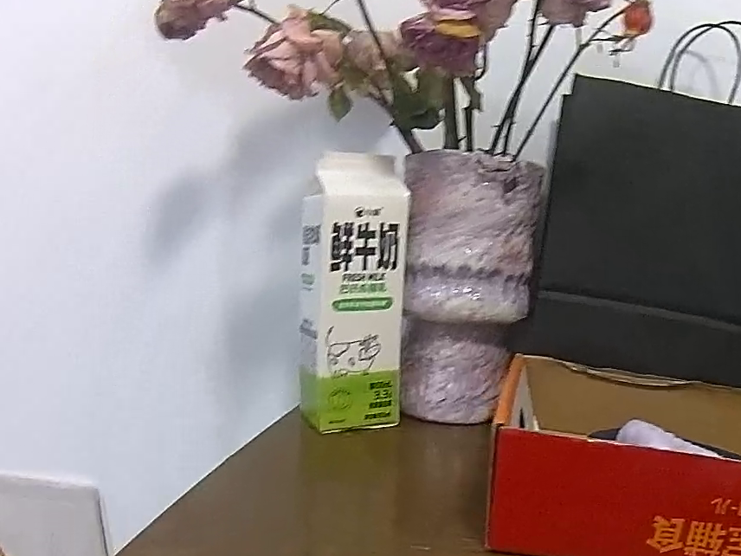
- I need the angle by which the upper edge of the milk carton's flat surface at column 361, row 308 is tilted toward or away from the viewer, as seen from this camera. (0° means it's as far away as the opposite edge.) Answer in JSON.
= {"direction": "toward", "degrees": 6}
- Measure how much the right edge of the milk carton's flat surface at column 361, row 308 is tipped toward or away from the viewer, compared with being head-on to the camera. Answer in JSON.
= {"direction": "away", "degrees": 19}
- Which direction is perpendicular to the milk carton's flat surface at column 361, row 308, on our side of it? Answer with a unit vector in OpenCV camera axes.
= x=0.33, y=0.07, z=-0.94
